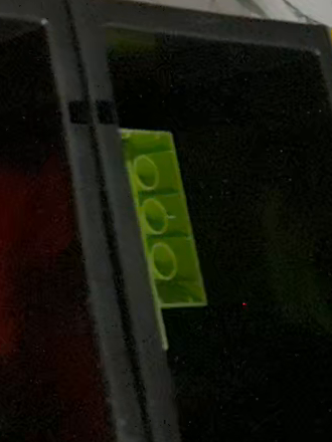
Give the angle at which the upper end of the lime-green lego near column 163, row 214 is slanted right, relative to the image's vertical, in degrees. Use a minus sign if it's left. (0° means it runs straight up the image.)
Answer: -13
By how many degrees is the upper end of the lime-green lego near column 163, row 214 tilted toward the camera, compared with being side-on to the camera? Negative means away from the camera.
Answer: 0
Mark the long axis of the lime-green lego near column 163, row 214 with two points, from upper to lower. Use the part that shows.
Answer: column 143, row 126 and column 184, row 307
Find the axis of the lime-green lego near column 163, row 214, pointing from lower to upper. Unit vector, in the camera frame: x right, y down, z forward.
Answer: (-0.14, -0.99, 0.00)
